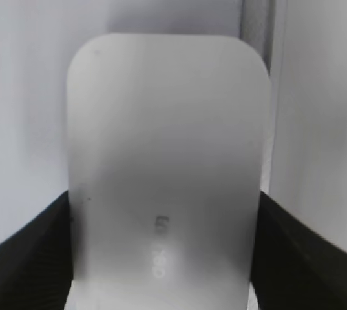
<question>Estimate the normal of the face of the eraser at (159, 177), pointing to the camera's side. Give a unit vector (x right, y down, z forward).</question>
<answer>x=0.02, y=0.22, z=-0.97</answer>
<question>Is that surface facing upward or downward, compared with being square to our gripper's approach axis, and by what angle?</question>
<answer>Upward by 14 deg.</answer>
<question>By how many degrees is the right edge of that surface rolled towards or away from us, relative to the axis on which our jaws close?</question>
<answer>Towards us by 2 deg.</answer>
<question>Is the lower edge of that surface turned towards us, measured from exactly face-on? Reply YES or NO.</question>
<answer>NO</answer>
